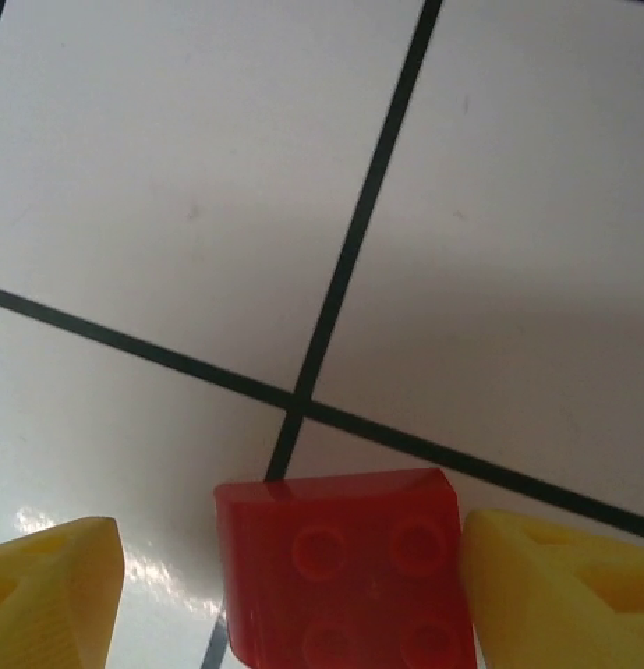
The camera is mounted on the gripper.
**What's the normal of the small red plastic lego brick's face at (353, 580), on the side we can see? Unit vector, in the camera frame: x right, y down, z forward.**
[-0.01, -0.06, -1.00]

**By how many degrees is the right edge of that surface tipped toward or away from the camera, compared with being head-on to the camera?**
2° away from the camera

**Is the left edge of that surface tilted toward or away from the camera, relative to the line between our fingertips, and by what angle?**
4° away from the camera

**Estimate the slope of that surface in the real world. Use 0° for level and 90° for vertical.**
5°

